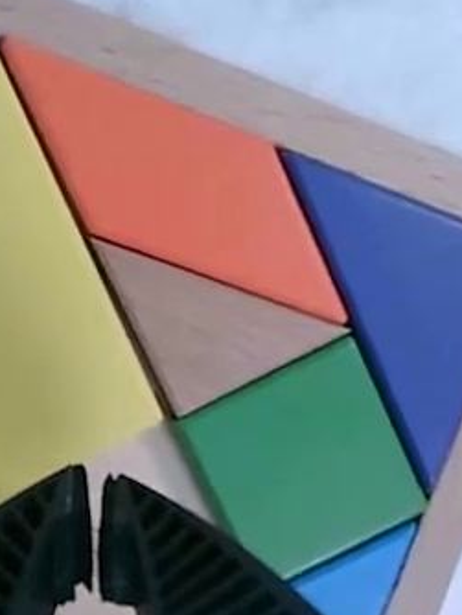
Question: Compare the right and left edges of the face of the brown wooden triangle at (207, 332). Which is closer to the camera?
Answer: The left edge.

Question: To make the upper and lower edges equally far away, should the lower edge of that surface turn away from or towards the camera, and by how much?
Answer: Turn it 2 degrees away from the camera.

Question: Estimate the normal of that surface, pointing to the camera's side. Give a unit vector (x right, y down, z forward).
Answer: x=0.18, y=-0.07, z=-0.98

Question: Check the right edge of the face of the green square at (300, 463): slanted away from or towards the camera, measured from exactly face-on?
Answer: Away from the camera.

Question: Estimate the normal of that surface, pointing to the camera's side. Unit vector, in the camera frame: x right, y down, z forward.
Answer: x=0.20, y=-0.06, z=-0.98

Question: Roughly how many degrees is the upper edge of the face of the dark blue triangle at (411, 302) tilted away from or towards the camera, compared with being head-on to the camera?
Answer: 5 degrees away from the camera.

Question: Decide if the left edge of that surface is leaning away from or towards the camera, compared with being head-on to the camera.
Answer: Towards the camera.

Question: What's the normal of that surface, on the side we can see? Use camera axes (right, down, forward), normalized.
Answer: x=0.21, y=-0.08, z=-0.98

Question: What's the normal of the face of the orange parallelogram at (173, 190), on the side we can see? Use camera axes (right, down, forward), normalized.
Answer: x=0.18, y=-0.07, z=-0.98

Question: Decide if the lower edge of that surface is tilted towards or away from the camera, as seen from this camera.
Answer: Towards the camera.

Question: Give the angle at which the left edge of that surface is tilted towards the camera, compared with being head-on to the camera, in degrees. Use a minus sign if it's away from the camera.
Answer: 7

